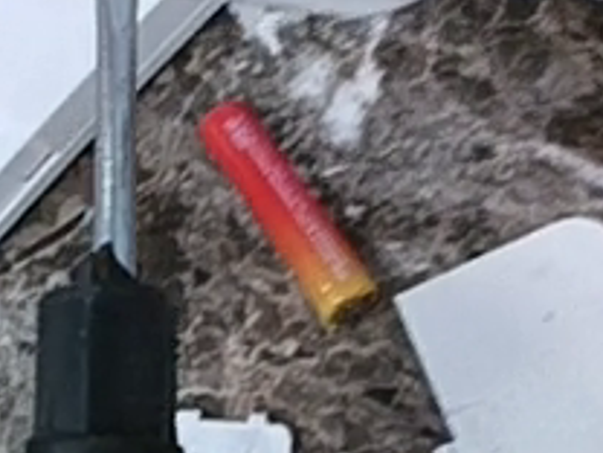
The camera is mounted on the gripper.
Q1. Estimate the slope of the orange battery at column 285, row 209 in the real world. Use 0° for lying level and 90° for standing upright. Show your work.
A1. Ends: lower column 354, row 309; upper column 213, row 110
Axis, upper to lower (right, down, forward): x=0.51, y=0.75, z=-0.42
Up: x=-0.29, y=-0.30, z=-0.91
Result: 0°

